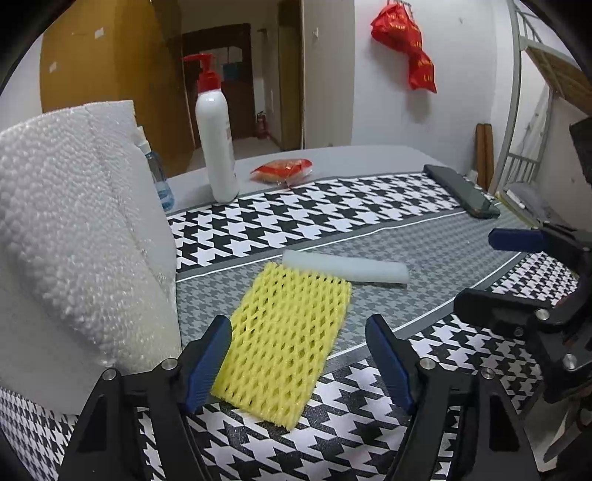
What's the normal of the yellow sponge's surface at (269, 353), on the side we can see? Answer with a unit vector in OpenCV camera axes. (0.00, -0.78, -0.63)
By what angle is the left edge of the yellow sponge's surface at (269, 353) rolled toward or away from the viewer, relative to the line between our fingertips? Away by 1°
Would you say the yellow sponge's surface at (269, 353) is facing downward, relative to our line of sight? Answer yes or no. No
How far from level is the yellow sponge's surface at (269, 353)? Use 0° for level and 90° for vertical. 2°
